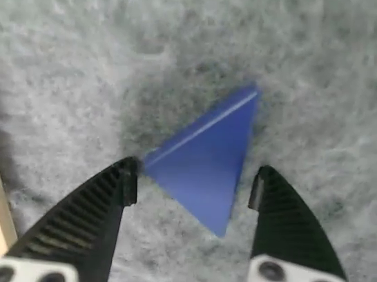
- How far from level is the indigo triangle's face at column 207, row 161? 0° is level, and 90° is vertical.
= 1 degree
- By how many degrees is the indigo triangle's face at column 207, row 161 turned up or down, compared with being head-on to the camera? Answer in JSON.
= {"direction": "down", "degrees": 40}
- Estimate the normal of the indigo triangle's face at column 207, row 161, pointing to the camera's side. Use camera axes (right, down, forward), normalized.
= [0.05, 0.59, -0.81]
